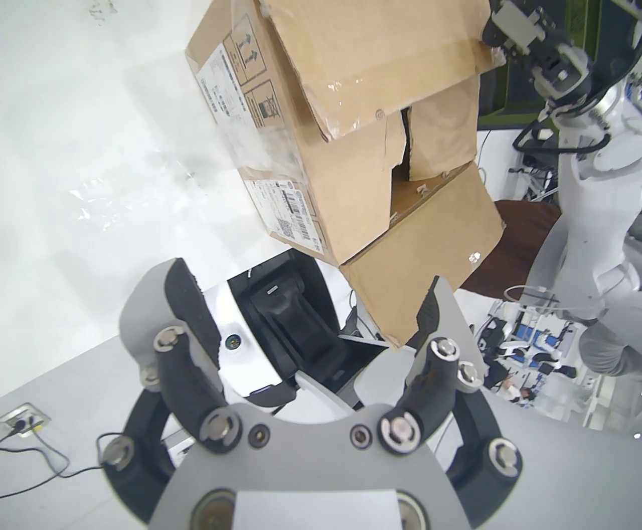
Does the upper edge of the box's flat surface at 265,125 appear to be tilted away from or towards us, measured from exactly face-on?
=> towards
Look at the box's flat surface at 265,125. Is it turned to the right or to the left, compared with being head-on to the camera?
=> left
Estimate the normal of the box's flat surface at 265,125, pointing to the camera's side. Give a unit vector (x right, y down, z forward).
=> x=-0.73, y=0.56, z=-0.38
